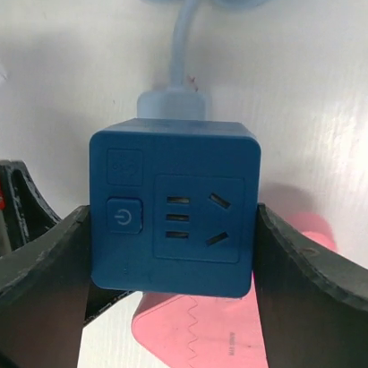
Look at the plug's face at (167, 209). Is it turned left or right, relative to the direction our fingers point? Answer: Left.
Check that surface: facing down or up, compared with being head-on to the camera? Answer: Down.
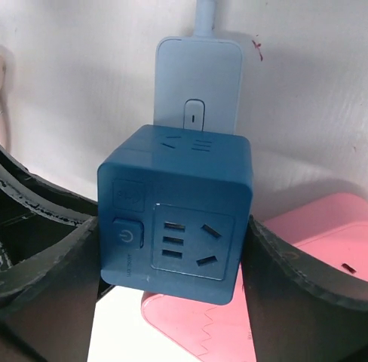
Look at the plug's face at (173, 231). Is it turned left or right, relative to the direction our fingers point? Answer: Left.
